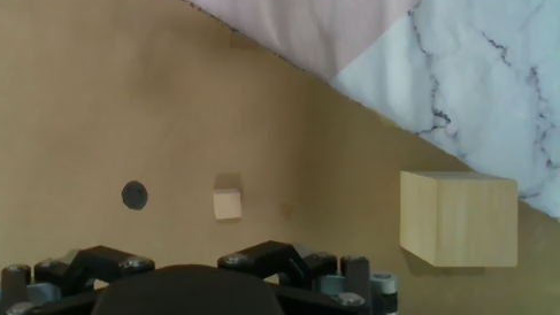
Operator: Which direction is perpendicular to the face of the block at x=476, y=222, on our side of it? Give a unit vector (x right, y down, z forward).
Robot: (0.17, 0.07, -0.98)
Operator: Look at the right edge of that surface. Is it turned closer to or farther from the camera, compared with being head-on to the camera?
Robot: Farther from the camera
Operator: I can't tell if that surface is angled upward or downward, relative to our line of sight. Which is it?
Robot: Downward
